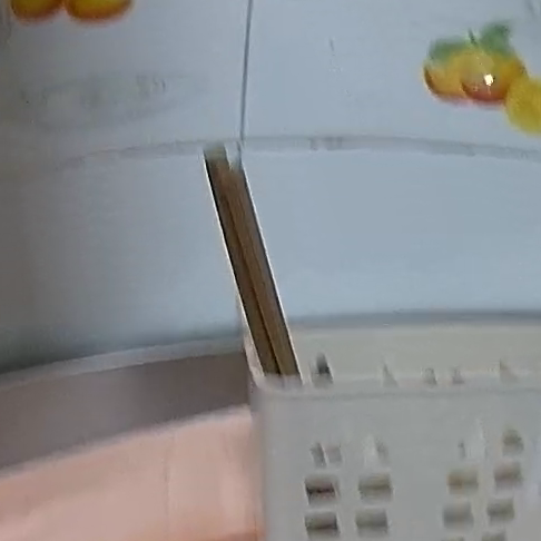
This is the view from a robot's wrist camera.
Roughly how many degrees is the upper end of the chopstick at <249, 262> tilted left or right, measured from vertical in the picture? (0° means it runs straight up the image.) left by 15°
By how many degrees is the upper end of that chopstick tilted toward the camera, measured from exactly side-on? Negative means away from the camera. 37
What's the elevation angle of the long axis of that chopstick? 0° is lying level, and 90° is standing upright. 64°
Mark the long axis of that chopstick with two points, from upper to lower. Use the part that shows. <218, 145> and <283, 380>
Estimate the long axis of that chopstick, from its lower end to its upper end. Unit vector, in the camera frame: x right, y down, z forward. [-0.20, -0.77, -0.60]
